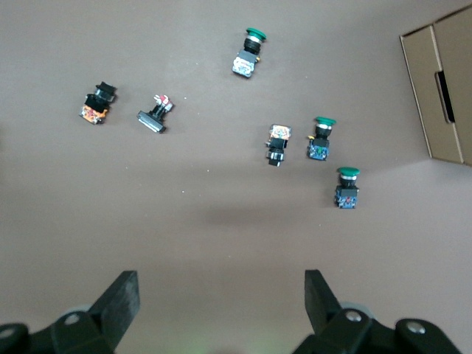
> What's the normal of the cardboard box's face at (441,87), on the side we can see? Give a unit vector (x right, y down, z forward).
(-0.94, 0.35, 0.07)
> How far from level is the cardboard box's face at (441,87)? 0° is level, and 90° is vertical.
89 degrees
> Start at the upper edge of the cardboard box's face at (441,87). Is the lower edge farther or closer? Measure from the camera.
farther
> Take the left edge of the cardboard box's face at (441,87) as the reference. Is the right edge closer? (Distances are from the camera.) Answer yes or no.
yes
